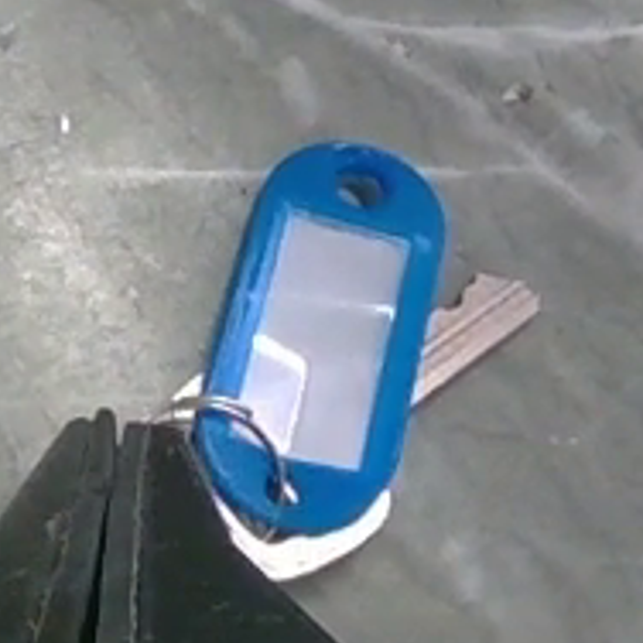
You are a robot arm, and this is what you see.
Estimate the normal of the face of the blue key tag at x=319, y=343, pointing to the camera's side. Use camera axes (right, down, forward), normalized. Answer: (0.32, -0.32, -0.89)
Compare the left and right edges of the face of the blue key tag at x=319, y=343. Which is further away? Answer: Right.
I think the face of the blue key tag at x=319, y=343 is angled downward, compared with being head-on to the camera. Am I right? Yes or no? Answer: No.
